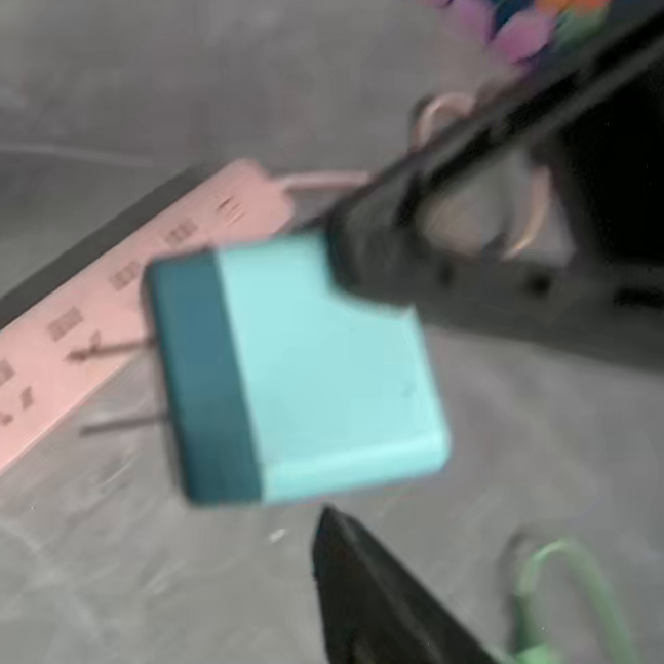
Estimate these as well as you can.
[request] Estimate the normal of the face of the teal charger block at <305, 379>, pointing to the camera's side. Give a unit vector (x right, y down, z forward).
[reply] x=0.38, y=-0.06, z=-0.92
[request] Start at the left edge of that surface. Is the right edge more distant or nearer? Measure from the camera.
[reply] more distant
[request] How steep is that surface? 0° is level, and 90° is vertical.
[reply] 27 degrees
